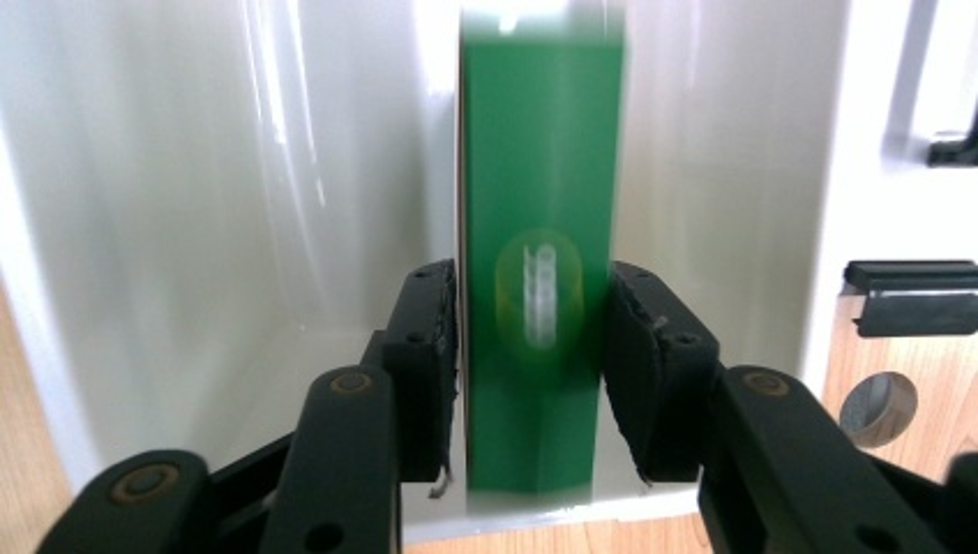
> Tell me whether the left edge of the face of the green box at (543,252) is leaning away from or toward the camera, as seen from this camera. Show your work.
Normal (right, down, forward): (0.12, 0.29, -0.95)
Result: toward the camera
